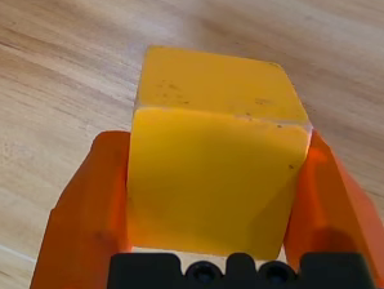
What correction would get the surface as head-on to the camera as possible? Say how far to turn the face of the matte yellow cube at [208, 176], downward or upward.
turn it 31° up

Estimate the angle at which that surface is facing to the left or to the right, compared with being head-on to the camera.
2° right

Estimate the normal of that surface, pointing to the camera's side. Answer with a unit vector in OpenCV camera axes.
(0.01, 0.47, -0.88)

